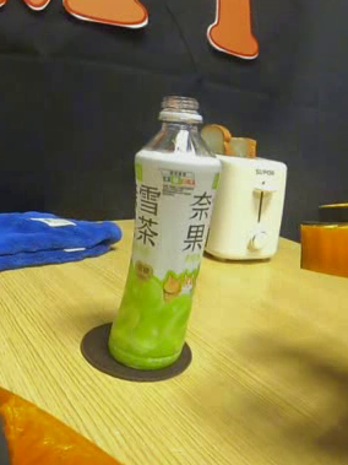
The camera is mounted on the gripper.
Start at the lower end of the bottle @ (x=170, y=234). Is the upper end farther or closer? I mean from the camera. Closer.
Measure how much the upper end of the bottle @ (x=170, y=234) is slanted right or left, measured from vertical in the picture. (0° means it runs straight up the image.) Right by 10 degrees.
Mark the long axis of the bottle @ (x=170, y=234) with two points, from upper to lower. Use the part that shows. (x=184, y=97) and (x=134, y=368)
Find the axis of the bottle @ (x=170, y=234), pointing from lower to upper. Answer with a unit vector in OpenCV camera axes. [0.16, -0.95, -0.25]
